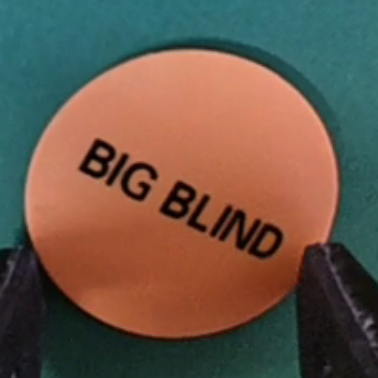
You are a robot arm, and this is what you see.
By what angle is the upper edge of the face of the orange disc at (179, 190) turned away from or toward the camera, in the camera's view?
toward the camera by 16°
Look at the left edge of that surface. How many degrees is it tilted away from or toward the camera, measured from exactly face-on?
toward the camera by 6°
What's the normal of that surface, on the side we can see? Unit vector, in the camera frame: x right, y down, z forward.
x=0.11, y=0.28, z=-0.96
